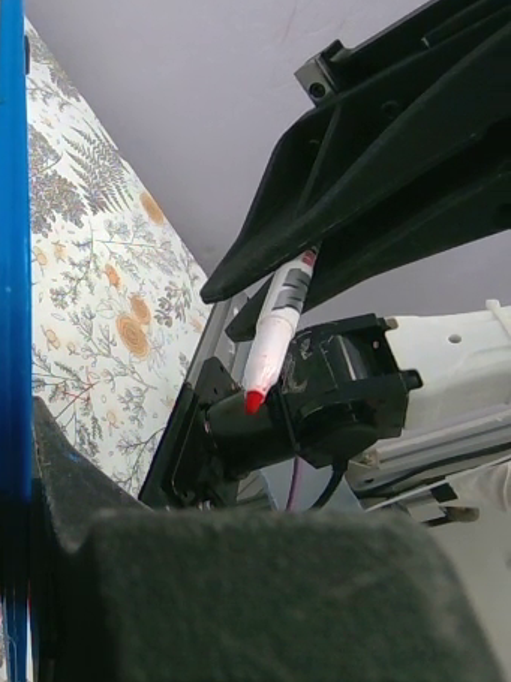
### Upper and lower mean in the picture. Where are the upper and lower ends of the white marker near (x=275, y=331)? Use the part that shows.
(x=302, y=246) and (x=249, y=413)

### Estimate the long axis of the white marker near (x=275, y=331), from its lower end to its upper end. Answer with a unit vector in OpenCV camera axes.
(0.19, -0.59, 0.78)

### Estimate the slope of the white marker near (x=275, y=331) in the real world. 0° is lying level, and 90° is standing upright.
11°.

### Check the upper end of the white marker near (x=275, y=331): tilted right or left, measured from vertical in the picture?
Right.

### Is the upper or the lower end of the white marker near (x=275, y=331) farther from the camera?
The upper end.

